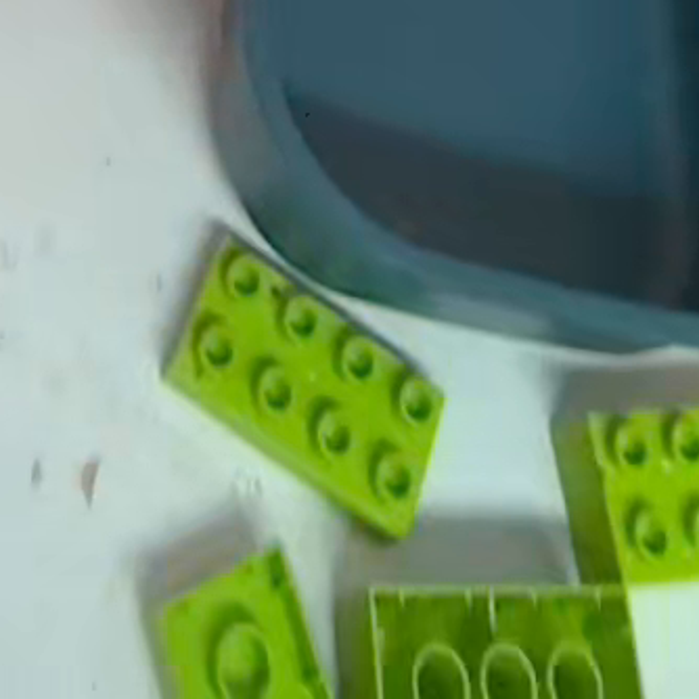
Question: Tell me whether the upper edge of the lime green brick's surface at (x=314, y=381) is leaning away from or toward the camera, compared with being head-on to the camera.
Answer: Away from the camera.

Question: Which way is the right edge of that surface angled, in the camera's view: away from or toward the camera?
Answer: Away from the camera.

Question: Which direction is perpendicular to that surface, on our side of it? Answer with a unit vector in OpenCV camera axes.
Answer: (0.40, -0.17, -0.90)

